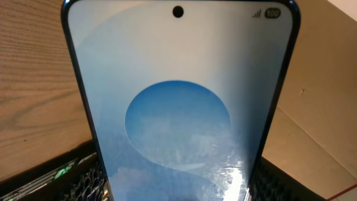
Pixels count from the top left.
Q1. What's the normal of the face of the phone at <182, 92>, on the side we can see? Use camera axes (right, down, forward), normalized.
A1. [-0.04, 0.41, -0.91]

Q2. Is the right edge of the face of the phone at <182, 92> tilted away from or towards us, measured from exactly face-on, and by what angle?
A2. 1 degree towards

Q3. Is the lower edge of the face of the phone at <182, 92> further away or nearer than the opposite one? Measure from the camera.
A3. further away

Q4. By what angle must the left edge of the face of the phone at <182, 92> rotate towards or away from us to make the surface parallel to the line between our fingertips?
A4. turn it 2 degrees towards us

